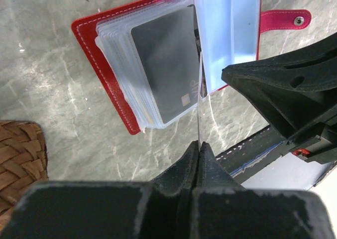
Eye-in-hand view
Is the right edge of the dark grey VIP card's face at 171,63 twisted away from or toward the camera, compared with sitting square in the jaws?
away
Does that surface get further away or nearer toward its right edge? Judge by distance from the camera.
further away
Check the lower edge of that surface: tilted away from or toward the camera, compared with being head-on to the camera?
away
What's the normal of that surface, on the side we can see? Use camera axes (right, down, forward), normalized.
x=0.56, y=0.46, z=-0.69
